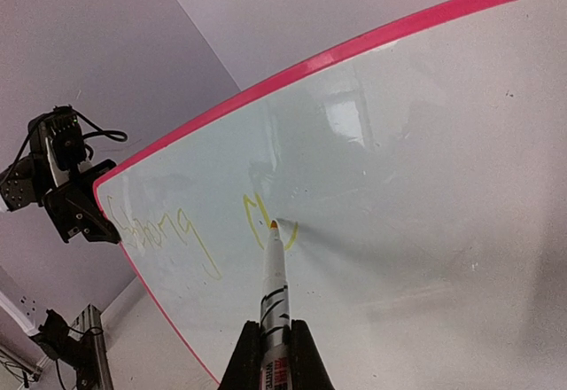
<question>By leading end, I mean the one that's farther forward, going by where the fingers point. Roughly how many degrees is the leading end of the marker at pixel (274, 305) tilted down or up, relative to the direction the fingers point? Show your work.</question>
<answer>Ends: upper (274, 221); lower (275, 389)
Axis, lower to upper (right, down, forward): (-0.03, -0.40, 0.92)
Fingers: (-0.02, -0.49, 0.87)
Result: 6 degrees down.</answer>
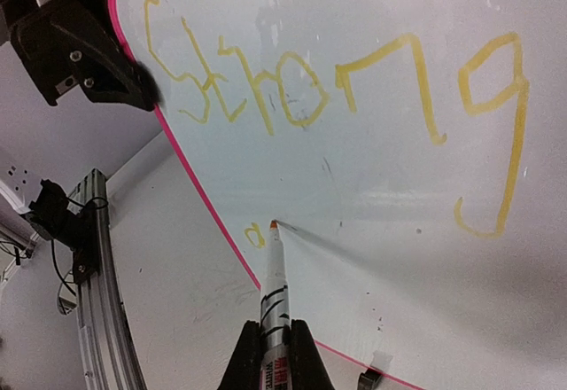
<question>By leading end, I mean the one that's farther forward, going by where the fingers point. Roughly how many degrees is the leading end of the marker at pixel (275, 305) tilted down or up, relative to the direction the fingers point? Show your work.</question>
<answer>Ends: upper (275, 221); lower (275, 389)
Axis, lower to upper (right, down, forward): (-0.02, -0.50, 0.87)
Fingers: (-0.02, -0.49, 0.87)
Result: 0 degrees.</answer>
